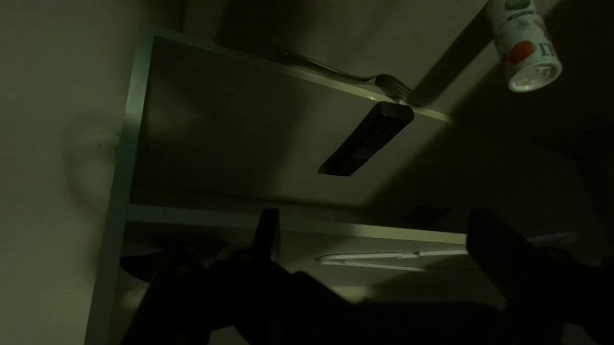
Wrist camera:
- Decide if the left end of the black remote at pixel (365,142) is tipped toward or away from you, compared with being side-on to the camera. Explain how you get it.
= Ends: left (325,179); right (406,102)
Axis, right to left (right, down, forward): [-0.37, 0.41, 0.83]
Result: away from me
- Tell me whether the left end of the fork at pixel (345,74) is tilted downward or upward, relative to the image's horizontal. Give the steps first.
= Ends: left (279,56); right (412,92)
Result: upward
